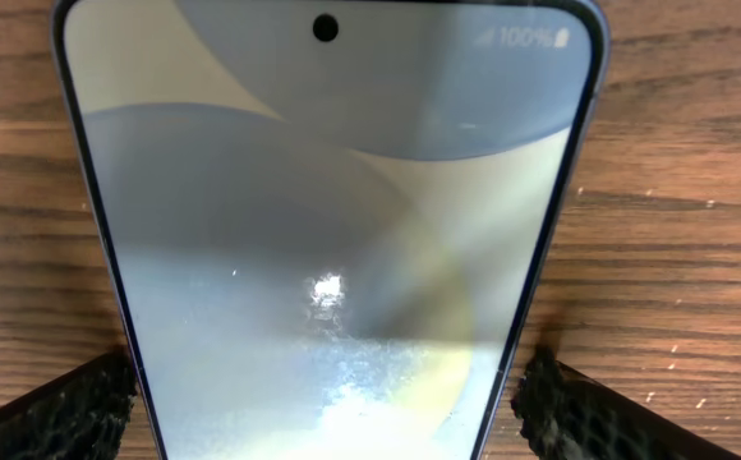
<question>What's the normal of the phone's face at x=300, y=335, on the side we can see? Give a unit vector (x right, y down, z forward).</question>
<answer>(0.06, 0.47, -0.88)</answer>
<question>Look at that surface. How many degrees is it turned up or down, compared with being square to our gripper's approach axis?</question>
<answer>Down by 2 deg</answer>
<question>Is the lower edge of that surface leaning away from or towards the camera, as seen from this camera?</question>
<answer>Away</answer>
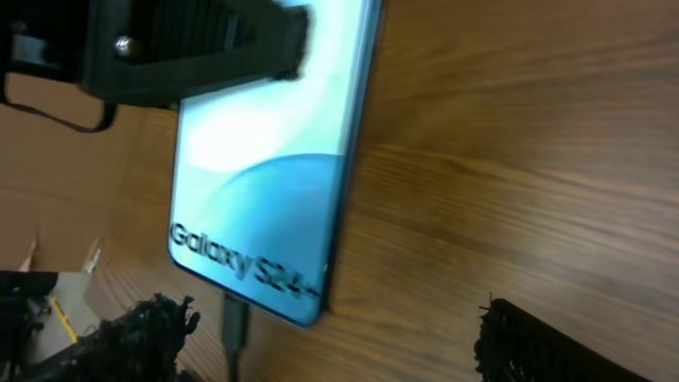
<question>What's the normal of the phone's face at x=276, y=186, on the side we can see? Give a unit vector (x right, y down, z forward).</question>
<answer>(-0.48, 0.06, -0.88)</answer>
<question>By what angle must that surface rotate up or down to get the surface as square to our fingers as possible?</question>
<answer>Turn it down by 21 deg</answer>
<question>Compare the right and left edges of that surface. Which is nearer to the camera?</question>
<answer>Right</answer>
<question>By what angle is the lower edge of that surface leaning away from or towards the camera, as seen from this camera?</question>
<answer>Away by 3 deg</answer>
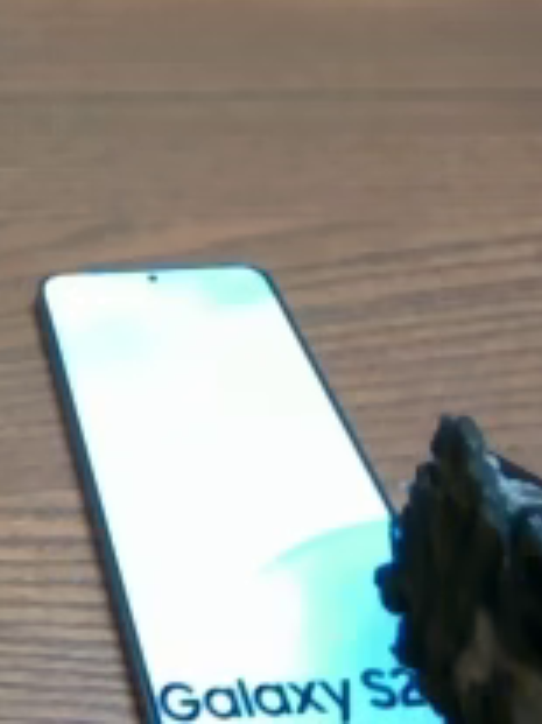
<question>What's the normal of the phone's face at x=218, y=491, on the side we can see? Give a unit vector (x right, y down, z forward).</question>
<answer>(0.19, -0.73, -0.66)</answer>
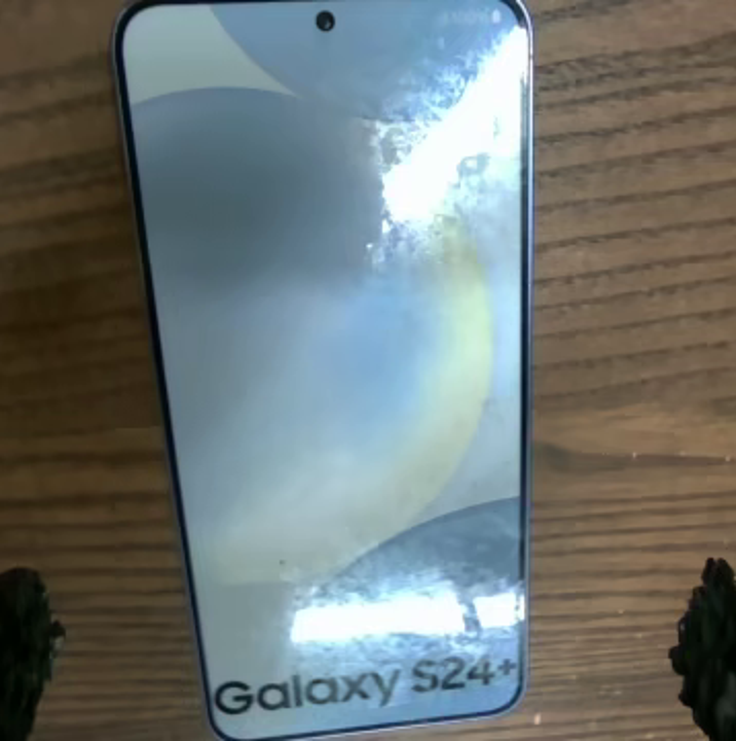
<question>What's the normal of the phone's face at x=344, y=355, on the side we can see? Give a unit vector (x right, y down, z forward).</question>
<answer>(0.08, 0.25, -0.97)</answer>
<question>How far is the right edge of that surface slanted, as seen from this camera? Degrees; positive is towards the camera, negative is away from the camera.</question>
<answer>-3</answer>
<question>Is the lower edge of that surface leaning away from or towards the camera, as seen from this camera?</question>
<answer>Away</answer>
